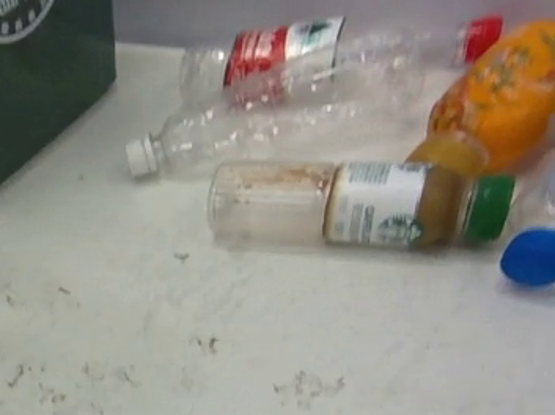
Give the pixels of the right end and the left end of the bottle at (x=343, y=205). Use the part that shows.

(x=508, y=209) and (x=208, y=202)

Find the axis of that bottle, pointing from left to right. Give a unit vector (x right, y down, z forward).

x=0.98, y=0.09, z=-0.15

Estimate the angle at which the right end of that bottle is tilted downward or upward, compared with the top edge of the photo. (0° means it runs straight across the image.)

1° downward

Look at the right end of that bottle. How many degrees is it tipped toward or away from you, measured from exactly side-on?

5° toward me

